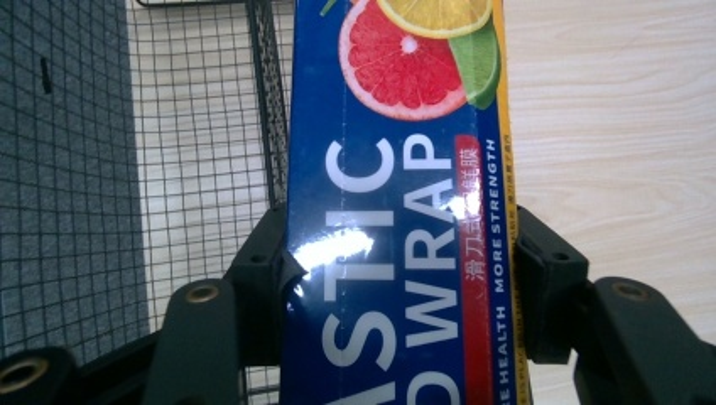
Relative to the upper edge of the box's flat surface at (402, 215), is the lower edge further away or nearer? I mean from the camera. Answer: Nearer.
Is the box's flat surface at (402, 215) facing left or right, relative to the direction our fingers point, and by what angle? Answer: 0 degrees.
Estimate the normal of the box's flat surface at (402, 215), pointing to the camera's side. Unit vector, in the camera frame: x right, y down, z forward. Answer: (-0.01, -0.19, -0.98)
